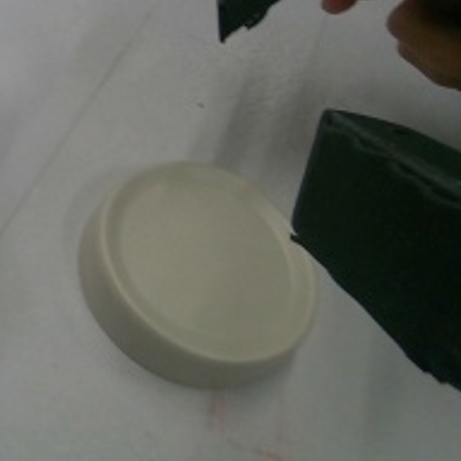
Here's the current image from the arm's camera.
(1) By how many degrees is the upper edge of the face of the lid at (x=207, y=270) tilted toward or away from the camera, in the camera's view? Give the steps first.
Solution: Normal (right, down, forward): x=0.44, y=-0.51, z=-0.74
Result: Away from the camera by 30°.
